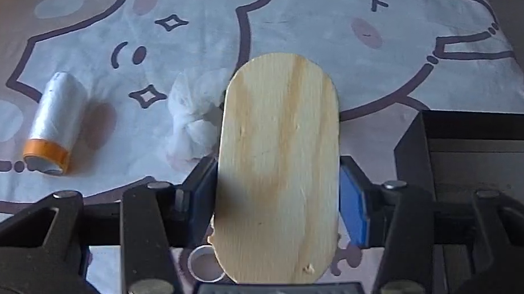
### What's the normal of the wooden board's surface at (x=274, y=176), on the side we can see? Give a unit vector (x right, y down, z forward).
x=0.01, y=-0.27, z=-0.96

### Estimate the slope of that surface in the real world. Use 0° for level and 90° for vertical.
11 degrees

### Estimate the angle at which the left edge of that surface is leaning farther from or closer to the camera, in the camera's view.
2 degrees closer to the camera

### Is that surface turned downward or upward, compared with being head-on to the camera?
upward

